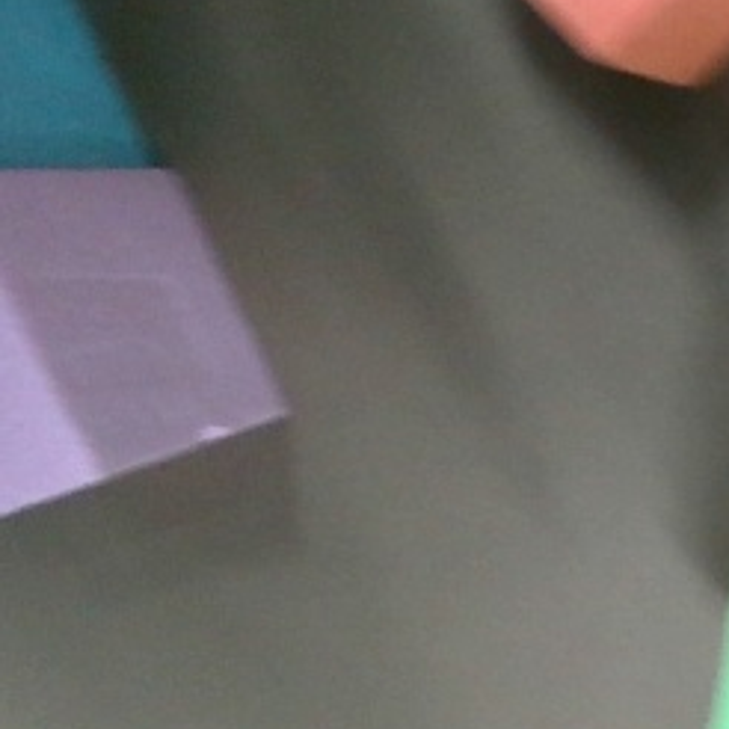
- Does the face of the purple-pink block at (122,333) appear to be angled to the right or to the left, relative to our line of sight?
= Right.
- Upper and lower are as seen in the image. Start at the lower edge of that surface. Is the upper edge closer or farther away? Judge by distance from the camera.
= Farther away.
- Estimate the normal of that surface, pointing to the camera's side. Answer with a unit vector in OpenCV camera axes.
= [0.82, -0.32, -0.48]
